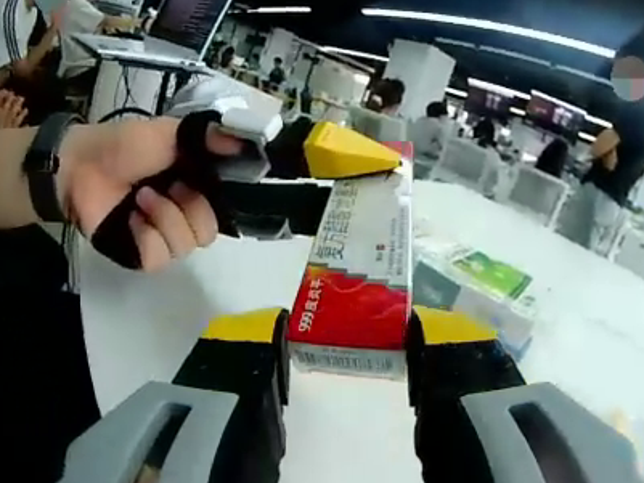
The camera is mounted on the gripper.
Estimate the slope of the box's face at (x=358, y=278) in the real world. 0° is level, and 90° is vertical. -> 26°
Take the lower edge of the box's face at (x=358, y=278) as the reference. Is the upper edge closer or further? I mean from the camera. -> further
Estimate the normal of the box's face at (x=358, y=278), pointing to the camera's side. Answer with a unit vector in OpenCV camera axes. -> [-0.06, -0.74, -0.67]
